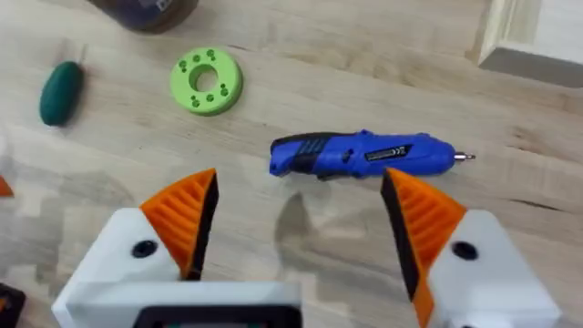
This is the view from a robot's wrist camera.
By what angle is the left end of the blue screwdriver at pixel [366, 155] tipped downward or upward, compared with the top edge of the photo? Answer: 0 degrees
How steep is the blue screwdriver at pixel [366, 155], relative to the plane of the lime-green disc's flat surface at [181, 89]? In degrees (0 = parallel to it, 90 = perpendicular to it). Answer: 3 degrees
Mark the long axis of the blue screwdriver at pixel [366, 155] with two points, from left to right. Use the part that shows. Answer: [269, 155] and [475, 155]
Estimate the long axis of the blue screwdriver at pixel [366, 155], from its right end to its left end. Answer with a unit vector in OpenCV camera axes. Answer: (-0.99, -0.01, 0.17)
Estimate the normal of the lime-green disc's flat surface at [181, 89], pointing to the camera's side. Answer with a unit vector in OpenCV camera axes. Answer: (-0.11, -0.16, -0.98)
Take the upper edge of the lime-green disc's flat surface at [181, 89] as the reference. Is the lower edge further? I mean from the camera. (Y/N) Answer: N
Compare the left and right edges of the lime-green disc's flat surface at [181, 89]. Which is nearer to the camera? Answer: right
